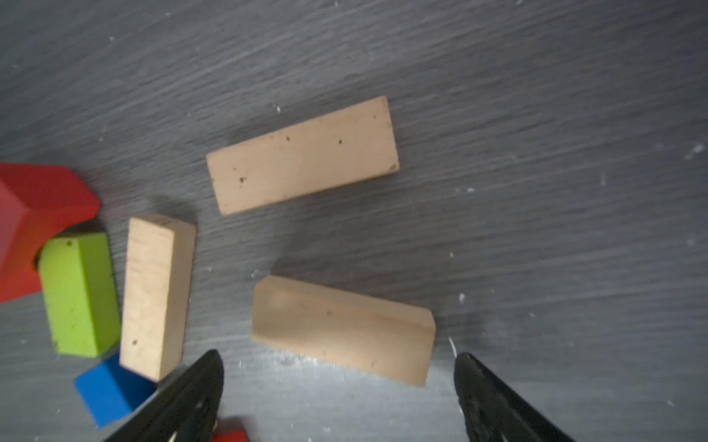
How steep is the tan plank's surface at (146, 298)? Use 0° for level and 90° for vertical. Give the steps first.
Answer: Normal (right, down, forward): (-0.12, 0.17, -0.98)
Up: (-0.16, 0.17, -0.97)
Result: 2 degrees
